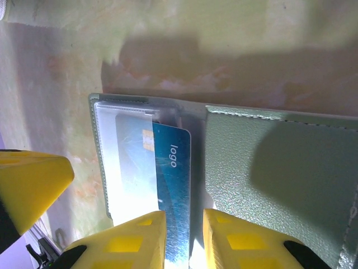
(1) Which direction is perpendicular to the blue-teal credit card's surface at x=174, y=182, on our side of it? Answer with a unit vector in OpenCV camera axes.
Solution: [-0.62, 0.26, -0.74]
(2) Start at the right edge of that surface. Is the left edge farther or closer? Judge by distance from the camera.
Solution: Farther.
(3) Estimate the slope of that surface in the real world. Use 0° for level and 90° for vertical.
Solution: 3 degrees.
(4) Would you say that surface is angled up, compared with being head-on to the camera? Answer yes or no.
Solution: No.
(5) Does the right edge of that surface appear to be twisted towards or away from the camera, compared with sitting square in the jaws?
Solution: Towards the camera.
